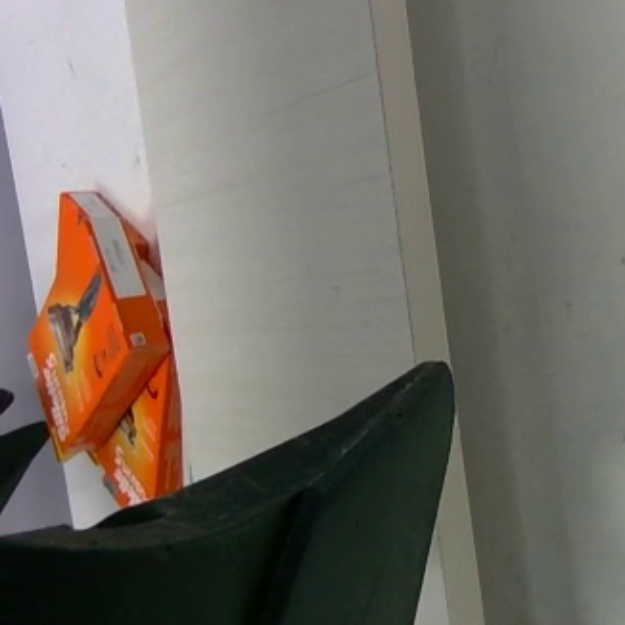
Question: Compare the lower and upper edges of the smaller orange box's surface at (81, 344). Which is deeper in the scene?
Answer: Lower.

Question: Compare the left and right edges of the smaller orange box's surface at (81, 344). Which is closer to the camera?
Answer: Right.

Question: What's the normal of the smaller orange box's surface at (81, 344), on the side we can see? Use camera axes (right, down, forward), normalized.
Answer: x=-0.85, y=0.13, z=-0.51

